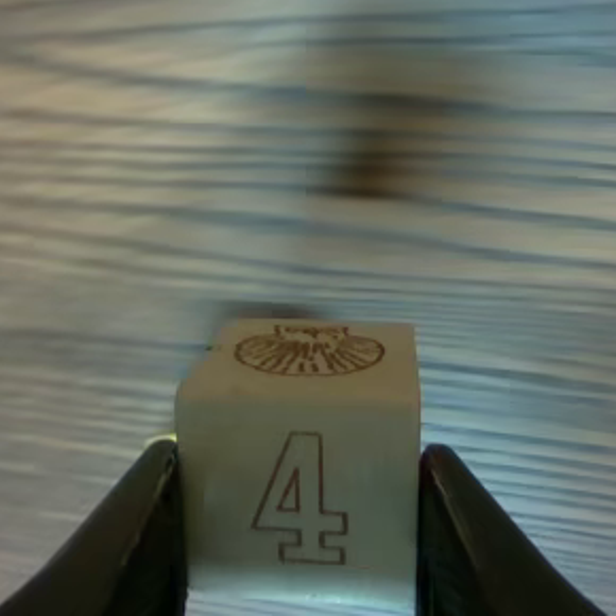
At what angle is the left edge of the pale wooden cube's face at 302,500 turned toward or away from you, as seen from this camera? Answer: away from me by 7°
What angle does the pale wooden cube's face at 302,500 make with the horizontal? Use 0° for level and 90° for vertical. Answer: 7°
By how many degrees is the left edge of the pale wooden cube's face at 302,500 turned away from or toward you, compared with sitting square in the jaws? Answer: away from me by 6°
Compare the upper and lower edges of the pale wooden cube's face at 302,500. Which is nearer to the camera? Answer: the upper edge
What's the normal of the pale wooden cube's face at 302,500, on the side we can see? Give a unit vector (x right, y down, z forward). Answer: x=-0.10, y=0.22, z=-0.97
